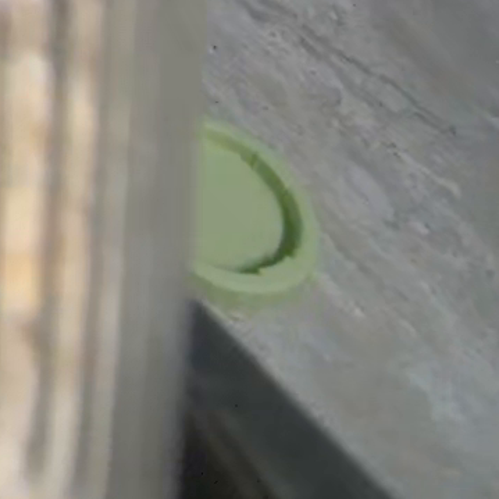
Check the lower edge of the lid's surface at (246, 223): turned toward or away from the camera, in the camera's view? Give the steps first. Normal (right, down, forward): x=0.29, y=-0.49, z=-0.82
Result: toward
